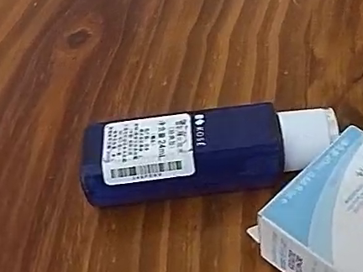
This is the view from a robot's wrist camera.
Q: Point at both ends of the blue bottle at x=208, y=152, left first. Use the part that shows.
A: x=79, y=170 and x=339, y=135
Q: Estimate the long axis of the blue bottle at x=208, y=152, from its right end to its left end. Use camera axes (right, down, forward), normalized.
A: [-0.99, 0.13, 0.05]
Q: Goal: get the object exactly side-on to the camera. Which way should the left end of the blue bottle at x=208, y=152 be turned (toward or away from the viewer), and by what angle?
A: 0 degrees
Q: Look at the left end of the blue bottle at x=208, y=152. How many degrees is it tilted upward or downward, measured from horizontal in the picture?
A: 8 degrees down
